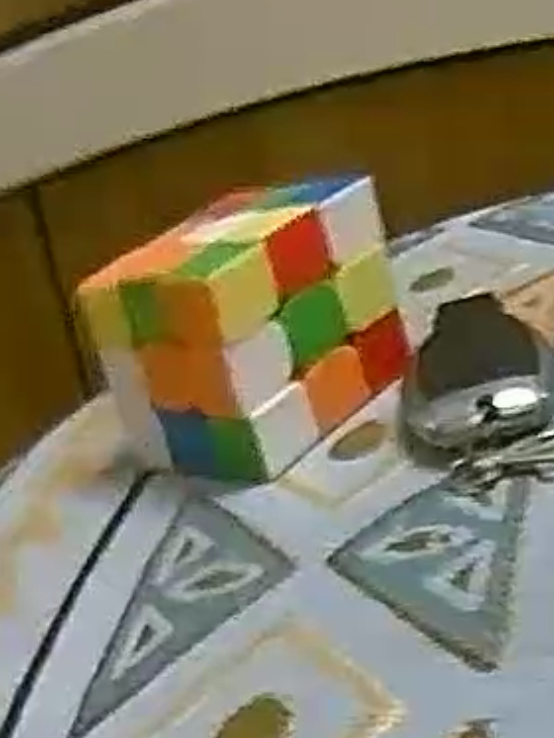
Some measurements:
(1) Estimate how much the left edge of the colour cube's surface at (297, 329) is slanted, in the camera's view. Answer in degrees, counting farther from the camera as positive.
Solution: -41
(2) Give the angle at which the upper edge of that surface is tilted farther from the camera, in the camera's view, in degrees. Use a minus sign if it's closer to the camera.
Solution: -3
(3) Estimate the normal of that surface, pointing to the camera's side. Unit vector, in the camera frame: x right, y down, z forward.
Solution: [0.65, 0.05, -0.76]
